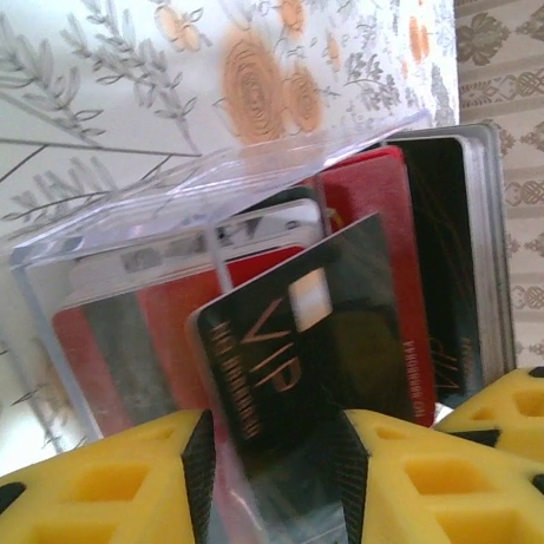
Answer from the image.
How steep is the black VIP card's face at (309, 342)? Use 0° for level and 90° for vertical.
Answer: 21°
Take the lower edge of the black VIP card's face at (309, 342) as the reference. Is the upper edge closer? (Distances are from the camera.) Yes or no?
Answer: yes
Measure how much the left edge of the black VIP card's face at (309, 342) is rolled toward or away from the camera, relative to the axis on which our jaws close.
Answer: 39° toward the camera
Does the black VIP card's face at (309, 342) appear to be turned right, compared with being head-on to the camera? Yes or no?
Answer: yes
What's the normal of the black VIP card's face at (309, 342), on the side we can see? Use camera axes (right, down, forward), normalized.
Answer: (0.63, 0.12, -0.77)
